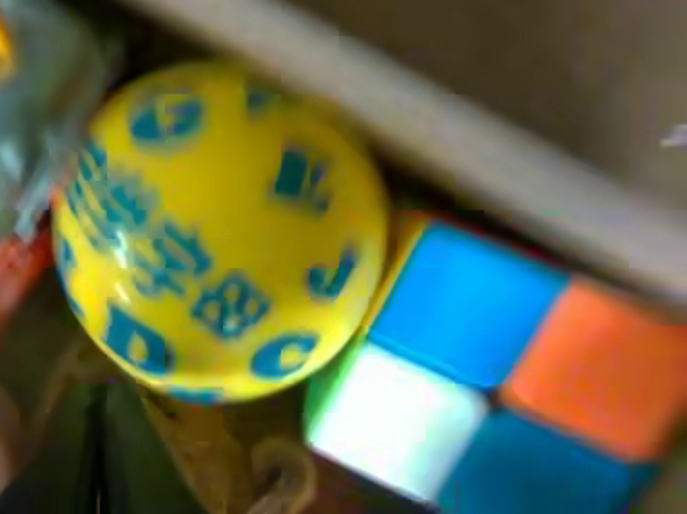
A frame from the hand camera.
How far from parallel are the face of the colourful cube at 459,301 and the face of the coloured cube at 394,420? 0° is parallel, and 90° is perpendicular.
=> 2 degrees
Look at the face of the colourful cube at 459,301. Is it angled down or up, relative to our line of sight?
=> Down
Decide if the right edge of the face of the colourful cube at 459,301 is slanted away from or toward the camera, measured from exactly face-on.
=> Away
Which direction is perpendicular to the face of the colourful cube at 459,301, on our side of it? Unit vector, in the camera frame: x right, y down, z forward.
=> (0.12, 0.22, -0.97)
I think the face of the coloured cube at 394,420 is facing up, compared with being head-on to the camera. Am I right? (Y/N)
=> N
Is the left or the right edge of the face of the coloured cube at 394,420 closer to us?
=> Left
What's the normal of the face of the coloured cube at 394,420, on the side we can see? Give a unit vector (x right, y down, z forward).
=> (0.09, 0.22, -0.97)
